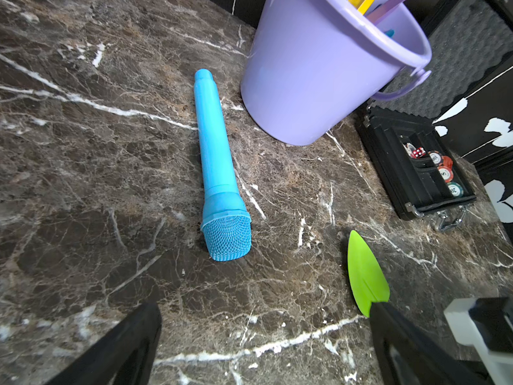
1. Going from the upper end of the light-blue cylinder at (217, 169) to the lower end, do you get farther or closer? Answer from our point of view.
Closer.
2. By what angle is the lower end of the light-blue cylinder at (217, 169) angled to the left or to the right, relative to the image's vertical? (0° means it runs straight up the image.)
To the right by 9 degrees.
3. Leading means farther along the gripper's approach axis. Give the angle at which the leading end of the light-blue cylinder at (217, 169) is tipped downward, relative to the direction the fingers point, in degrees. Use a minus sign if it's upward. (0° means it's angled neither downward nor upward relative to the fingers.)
-35
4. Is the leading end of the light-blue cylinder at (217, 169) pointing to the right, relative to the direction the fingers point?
No.
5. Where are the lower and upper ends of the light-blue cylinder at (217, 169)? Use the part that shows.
(231, 260) and (202, 69)
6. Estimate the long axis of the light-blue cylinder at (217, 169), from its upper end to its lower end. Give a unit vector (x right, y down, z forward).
x=0.21, y=0.86, z=-0.45
